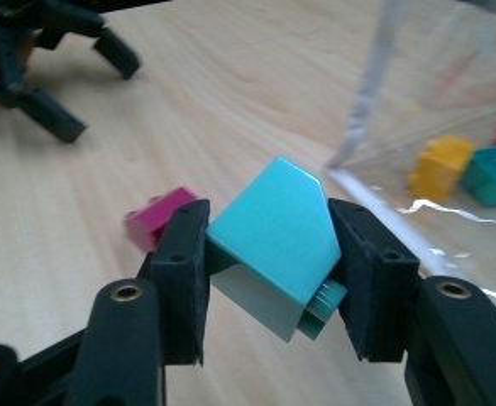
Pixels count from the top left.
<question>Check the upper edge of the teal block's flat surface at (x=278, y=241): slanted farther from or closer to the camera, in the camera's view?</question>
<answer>farther</answer>
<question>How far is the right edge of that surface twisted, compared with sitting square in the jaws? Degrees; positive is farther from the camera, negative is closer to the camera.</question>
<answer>5</answer>
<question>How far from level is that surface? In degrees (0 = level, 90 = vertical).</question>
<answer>7 deg</answer>
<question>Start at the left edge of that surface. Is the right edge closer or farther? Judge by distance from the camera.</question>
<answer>farther</answer>
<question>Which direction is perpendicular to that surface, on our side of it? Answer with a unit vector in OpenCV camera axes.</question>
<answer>(0.11, -0.60, -0.79)</answer>
